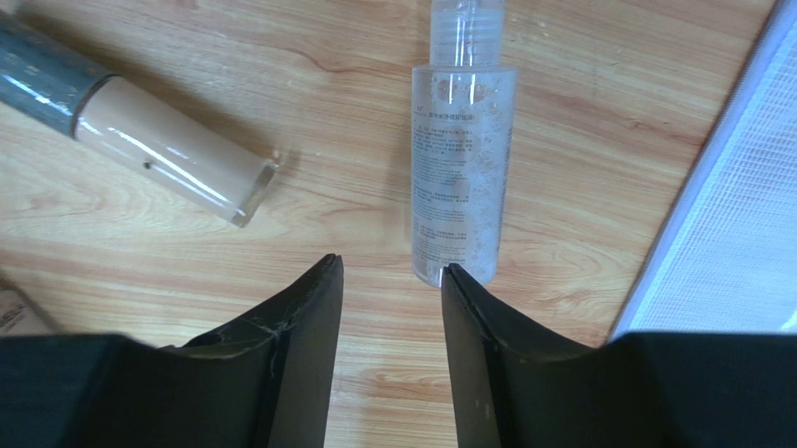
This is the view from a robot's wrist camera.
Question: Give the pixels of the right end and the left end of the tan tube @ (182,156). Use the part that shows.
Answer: (262,201) and (85,103)

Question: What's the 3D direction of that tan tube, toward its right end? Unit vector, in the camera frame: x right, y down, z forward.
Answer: x=0.81, y=0.49, z=0.33

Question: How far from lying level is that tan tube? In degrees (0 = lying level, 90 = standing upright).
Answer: 1°

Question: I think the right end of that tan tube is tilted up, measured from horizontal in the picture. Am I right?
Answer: no

